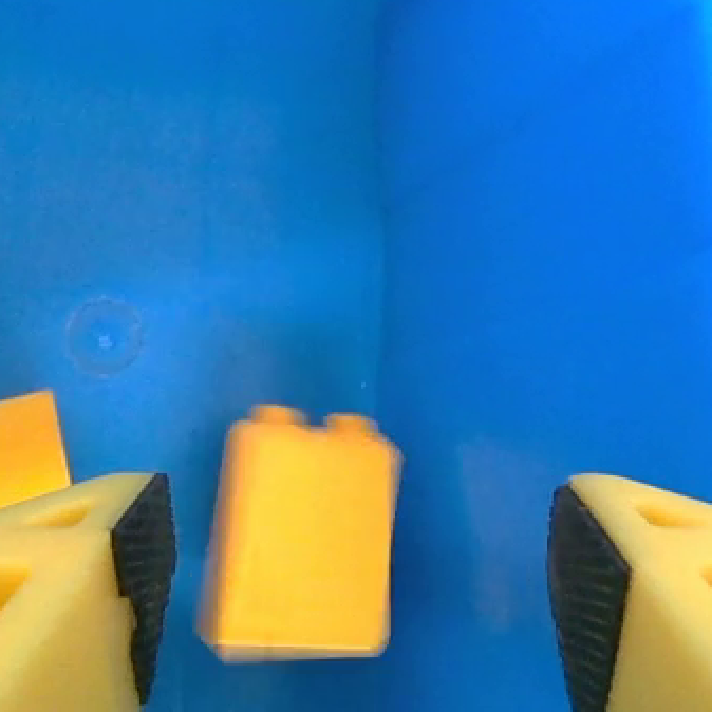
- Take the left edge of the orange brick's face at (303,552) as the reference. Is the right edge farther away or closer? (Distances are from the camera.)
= farther away
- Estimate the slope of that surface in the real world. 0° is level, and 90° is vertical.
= 4°
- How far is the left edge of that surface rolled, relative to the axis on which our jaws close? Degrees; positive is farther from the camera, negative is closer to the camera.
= -22
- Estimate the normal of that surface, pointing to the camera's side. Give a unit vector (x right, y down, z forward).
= x=0.35, y=-0.19, z=-0.92
